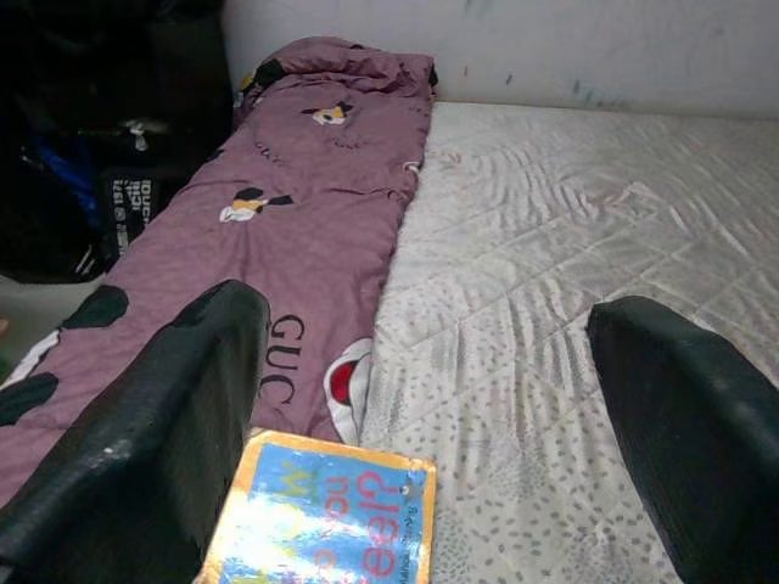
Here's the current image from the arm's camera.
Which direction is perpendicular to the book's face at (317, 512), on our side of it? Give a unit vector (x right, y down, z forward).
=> x=0.12, y=-0.65, z=-0.75
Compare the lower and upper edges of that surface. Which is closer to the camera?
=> Lower
